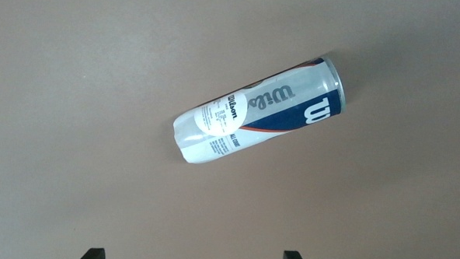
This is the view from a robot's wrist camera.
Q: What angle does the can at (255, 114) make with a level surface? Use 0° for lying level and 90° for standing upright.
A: 0°.
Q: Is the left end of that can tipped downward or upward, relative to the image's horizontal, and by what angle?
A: 21° downward.
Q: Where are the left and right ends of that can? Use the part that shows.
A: (176, 145) and (340, 80)
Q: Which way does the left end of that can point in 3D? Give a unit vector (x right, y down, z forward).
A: [-0.93, 0.36, 0.12]
